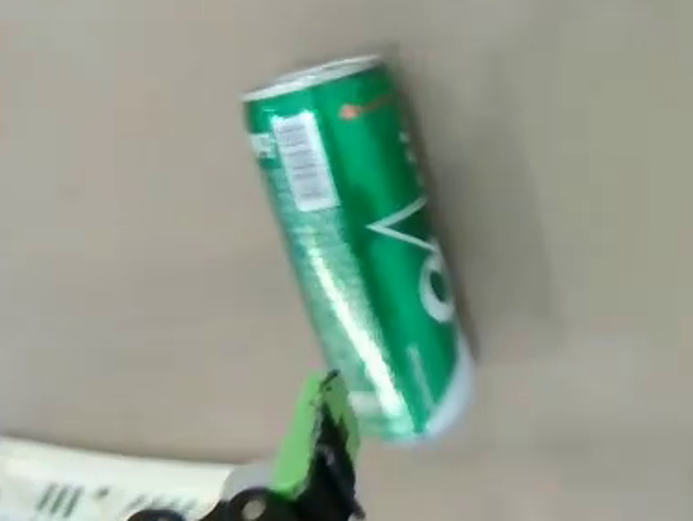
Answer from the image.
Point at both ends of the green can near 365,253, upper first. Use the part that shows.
307,67 and 430,436

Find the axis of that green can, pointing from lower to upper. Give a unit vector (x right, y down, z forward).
(-0.31, -0.90, -0.32)

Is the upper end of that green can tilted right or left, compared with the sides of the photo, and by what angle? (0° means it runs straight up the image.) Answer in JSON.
{"direction": "left", "degrees": 18}

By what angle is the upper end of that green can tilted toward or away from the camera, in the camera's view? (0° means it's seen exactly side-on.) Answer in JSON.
{"direction": "toward", "degrees": 20}

